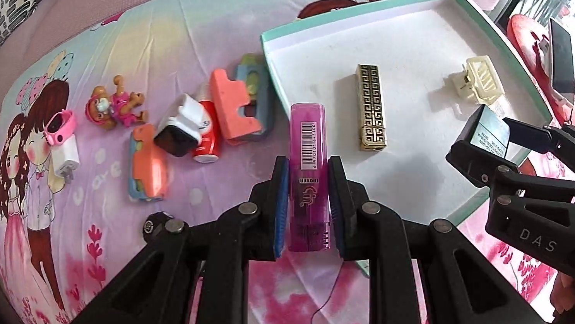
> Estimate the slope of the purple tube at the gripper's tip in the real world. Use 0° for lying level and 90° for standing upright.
8°.
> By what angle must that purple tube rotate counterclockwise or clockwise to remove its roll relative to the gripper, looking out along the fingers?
0°.
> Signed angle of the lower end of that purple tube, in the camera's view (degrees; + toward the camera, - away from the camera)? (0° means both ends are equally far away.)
3
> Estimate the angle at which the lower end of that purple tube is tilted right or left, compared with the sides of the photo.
0°.
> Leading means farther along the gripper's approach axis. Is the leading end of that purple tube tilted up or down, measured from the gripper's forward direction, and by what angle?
54° up.
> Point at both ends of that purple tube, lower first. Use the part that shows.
<309, 251> and <308, 103>
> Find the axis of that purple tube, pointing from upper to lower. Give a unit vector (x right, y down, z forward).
x=-0.01, y=0.99, z=-0.11
